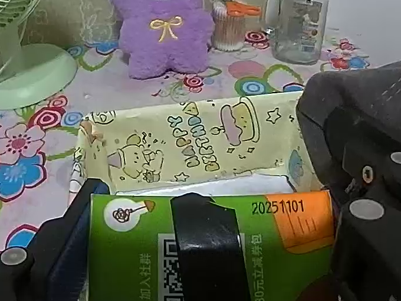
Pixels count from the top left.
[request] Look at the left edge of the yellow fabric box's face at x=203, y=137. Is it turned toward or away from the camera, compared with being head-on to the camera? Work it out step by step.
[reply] Normal (right, down, forward): [0.17, 0.57, -0.80]
Result: toward
